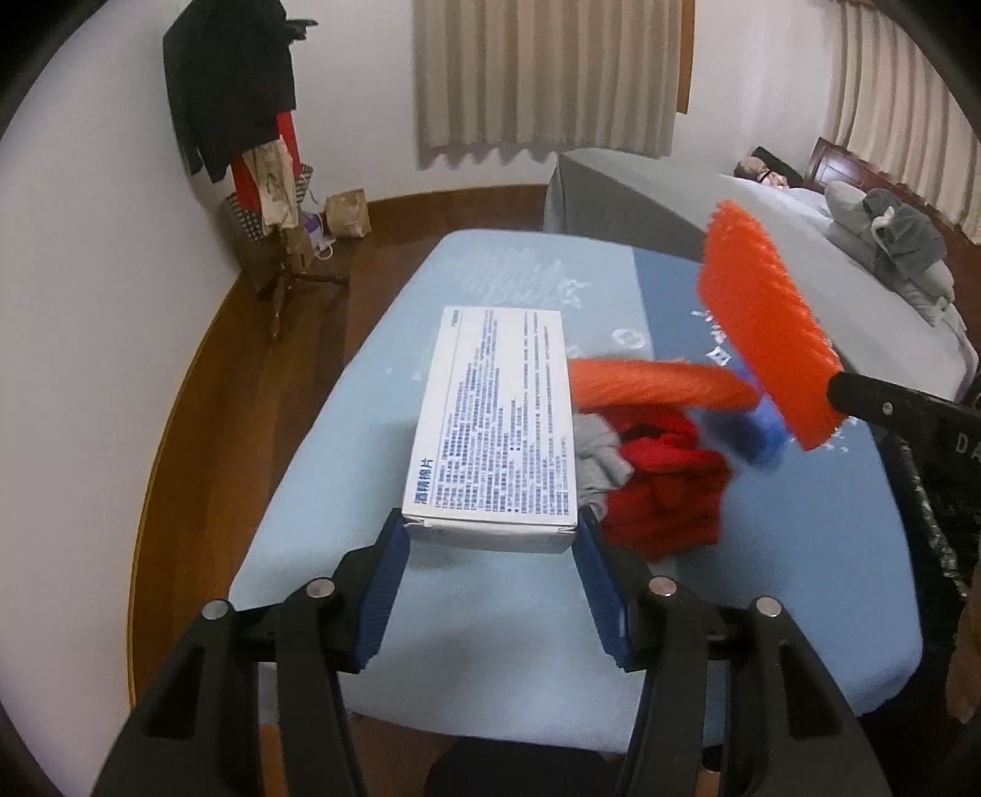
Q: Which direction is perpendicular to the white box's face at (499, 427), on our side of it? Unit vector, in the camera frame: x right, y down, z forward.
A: [0.03, -0.62, -0.78]
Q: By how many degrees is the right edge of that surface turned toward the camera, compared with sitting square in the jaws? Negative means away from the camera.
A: -1
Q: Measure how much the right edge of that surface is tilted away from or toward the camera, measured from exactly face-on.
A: away by 4 degrees
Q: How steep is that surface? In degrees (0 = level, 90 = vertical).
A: 5 degrees
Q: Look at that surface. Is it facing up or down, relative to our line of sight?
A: up
